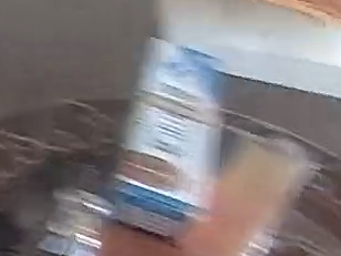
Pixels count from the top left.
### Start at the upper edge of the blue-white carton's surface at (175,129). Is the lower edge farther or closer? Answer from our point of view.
closer

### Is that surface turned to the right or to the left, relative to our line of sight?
right

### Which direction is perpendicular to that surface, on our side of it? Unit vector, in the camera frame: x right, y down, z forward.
[0.26, -0.76, -0.59]

